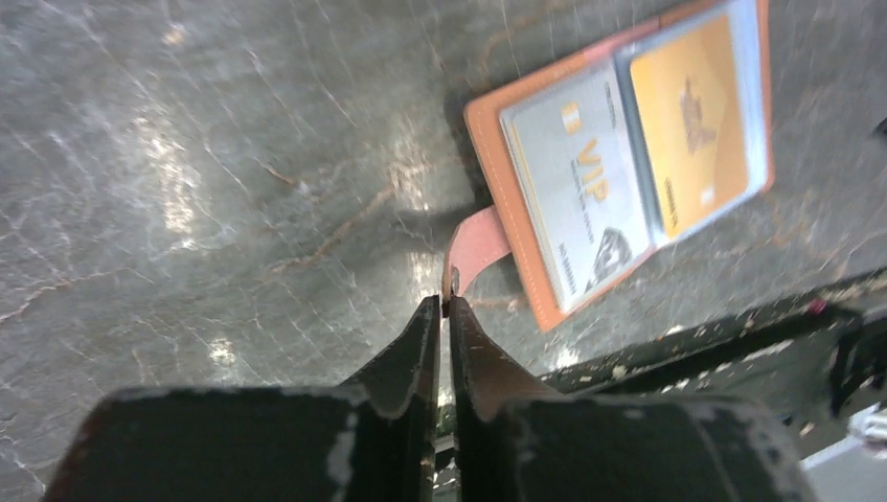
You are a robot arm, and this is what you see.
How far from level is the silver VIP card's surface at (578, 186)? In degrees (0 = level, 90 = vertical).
2°.
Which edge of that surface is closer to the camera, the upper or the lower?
Upper.
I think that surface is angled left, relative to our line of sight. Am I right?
No.
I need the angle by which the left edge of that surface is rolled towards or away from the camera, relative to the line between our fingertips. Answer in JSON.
{"direction": "towards", "degrees": 21}
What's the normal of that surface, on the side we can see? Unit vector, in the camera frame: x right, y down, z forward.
(0.36, 0.24, -0.90)
